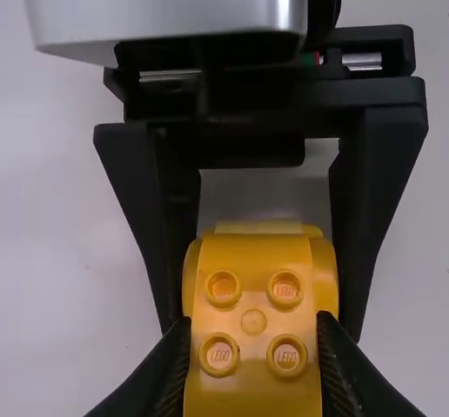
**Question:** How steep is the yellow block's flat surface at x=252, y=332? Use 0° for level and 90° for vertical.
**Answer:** 2°

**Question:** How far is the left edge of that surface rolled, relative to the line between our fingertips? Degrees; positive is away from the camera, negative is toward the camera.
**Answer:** 2

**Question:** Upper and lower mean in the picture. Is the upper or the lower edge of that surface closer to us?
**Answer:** lower

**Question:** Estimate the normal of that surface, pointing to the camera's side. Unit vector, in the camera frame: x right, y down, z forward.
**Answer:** x=-0.11, y=-0.50, z=-0.86

